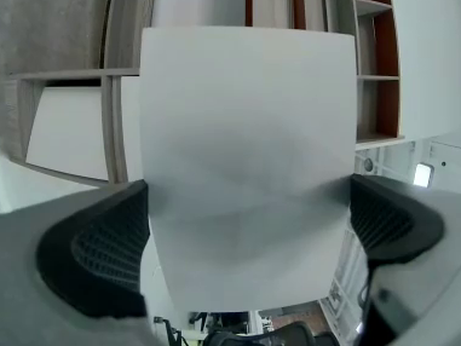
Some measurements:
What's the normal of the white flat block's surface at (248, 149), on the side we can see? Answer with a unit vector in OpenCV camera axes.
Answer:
x=-0.01, y=0.43, z=-0.90
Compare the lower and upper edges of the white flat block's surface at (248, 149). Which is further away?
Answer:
Lower
